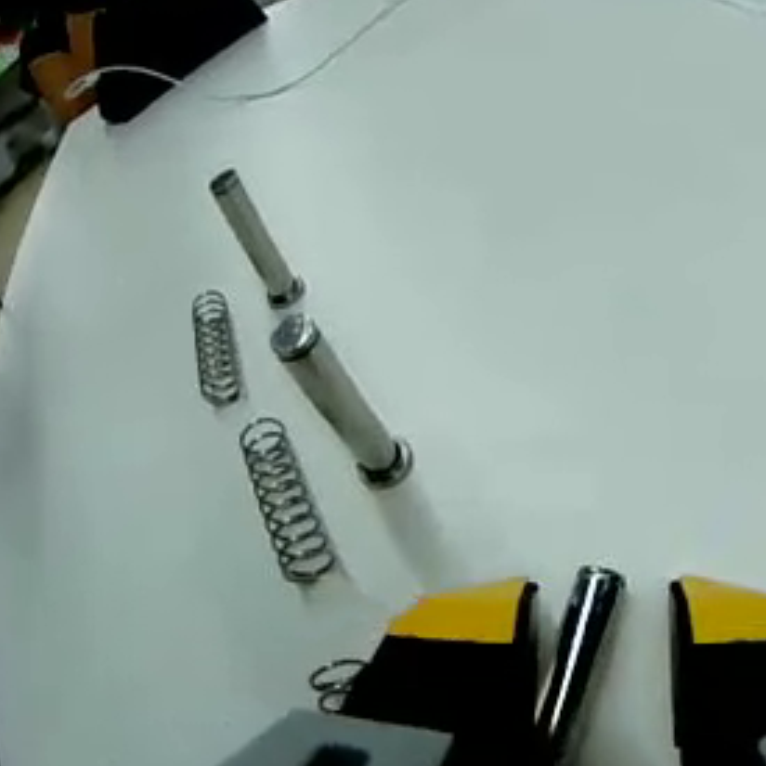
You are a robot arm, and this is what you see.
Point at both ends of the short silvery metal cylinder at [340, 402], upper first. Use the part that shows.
[283, 320] and [401, 481]
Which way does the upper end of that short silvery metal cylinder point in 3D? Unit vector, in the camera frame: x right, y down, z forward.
x=-0.36, y=-0.57, z=-0.74
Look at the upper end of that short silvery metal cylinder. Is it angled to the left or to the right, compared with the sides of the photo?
left
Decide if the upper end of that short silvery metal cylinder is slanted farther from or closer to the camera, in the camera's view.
closer
